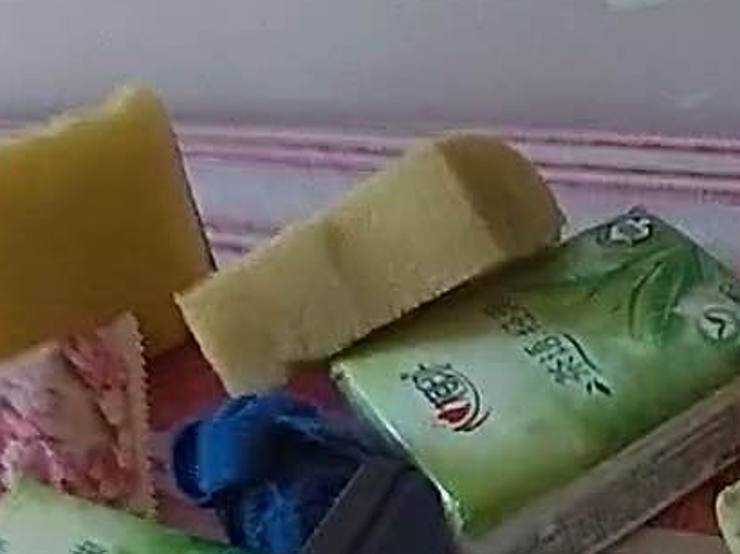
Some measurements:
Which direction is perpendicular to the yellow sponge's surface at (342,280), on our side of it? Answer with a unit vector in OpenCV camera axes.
[-0.38, 0.19, -0.90]
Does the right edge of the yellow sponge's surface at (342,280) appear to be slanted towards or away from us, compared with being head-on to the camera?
Towards us.
